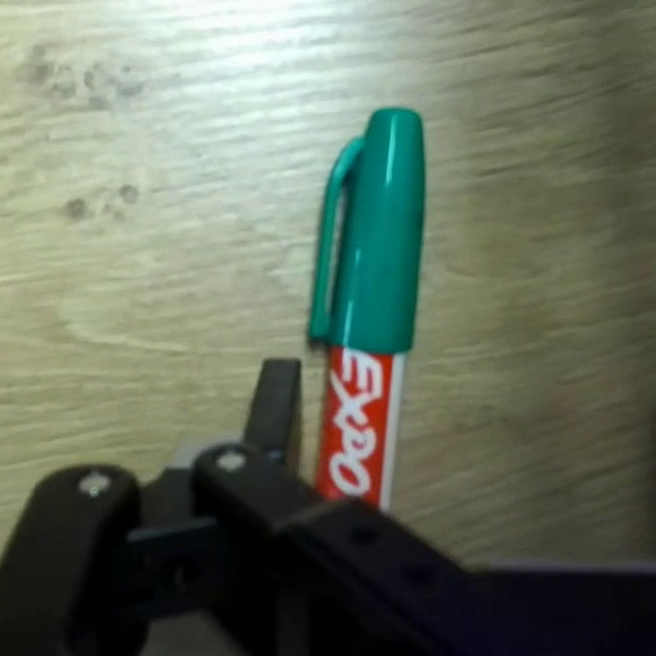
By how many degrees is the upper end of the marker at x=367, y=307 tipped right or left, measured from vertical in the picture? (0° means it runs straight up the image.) Right by 3 deg.
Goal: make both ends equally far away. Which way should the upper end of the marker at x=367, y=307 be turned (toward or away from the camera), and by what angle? Turn it away from the camera by 4 deg.
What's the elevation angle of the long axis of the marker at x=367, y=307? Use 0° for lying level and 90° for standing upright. 1 deg.
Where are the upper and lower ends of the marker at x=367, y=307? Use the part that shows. x=377, y=106 and x=356, y=506
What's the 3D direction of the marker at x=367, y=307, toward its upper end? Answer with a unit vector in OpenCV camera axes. (0.05, -0.99, -0.10)
